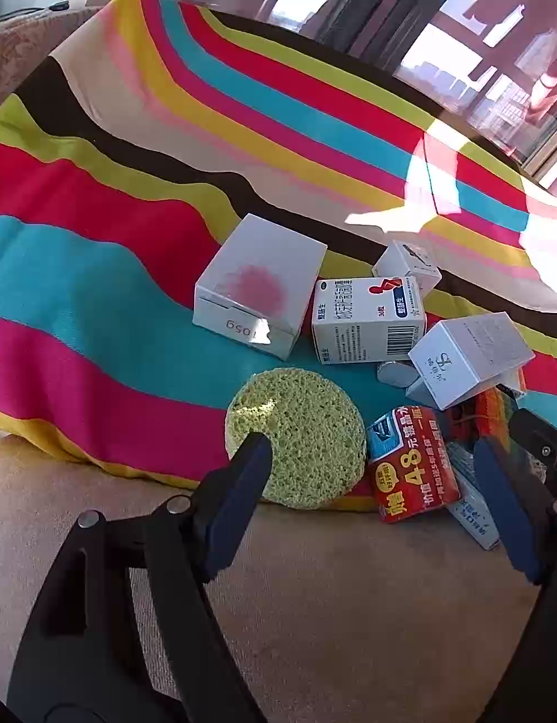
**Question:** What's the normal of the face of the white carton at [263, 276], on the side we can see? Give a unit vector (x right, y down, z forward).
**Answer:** x=0.28, y=-0.51, z=-0.81

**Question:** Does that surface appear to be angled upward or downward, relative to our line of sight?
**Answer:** Up

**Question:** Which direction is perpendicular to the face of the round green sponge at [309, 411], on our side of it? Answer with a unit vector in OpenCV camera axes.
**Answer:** x=0.29, y=-0.53, z=-0.80

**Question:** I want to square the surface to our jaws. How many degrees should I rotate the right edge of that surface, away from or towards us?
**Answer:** Turn it towards us by 29 degrees

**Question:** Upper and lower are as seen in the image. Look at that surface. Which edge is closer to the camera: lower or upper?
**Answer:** Lower

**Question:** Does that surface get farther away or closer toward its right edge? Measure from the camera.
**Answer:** Farther away

